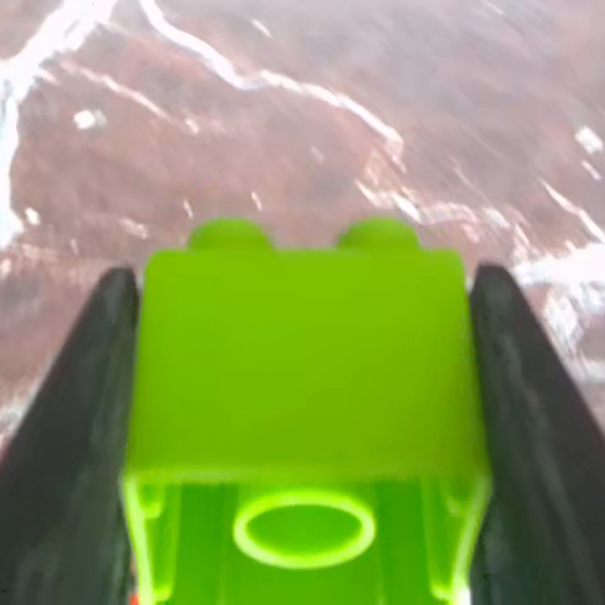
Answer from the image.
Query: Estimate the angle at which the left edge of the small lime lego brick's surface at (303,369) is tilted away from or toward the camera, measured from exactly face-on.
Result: 0°
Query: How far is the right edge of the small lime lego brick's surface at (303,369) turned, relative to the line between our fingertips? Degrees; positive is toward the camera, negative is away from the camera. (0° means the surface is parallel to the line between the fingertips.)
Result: 0
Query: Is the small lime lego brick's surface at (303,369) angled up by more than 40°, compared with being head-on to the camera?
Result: nope
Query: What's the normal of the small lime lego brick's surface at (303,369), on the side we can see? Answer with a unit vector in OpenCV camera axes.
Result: x=0.00, y=-0.47, z=-0.88
